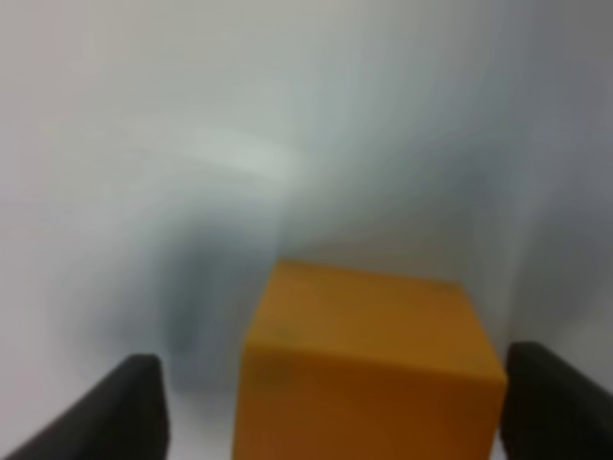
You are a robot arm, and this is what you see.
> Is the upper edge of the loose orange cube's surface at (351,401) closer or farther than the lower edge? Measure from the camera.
closer
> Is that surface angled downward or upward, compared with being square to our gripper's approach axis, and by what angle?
up by 9 degrees
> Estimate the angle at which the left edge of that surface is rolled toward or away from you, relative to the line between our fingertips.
away by 6 degrees
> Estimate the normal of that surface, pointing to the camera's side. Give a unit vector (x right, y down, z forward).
[-0.07, 0.23, -0.97]
